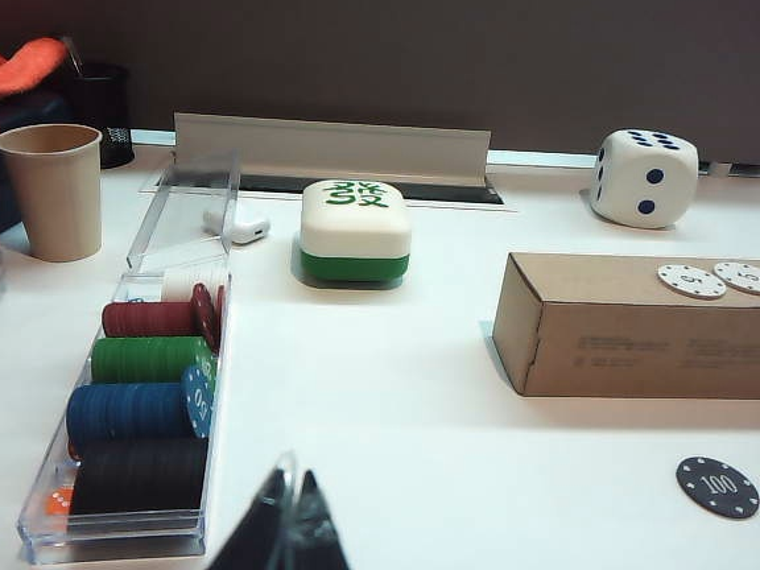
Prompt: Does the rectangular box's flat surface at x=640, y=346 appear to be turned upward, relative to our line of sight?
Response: Nope.

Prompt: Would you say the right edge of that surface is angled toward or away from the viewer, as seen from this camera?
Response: Away.

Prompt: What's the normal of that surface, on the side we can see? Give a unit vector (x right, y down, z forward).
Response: [0.10, 0.47, -0.88]

